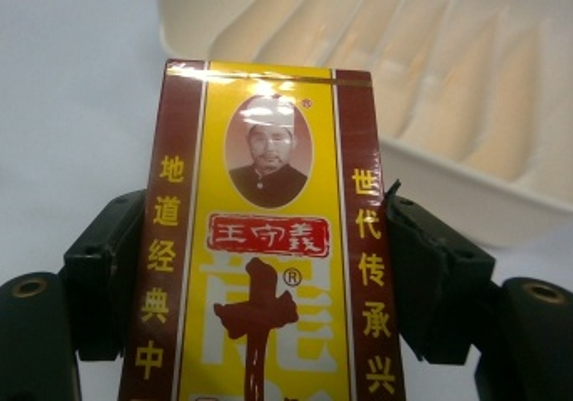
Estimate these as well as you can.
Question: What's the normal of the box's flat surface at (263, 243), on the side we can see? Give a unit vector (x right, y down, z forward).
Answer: x=0.18, y=-0.34, z=-0.92

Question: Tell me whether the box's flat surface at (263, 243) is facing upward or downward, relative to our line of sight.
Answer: upward

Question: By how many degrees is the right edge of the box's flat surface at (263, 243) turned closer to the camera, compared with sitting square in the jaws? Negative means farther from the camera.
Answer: 0

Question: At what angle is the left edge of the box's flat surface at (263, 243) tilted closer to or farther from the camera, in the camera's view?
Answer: closer to the camera by 7°

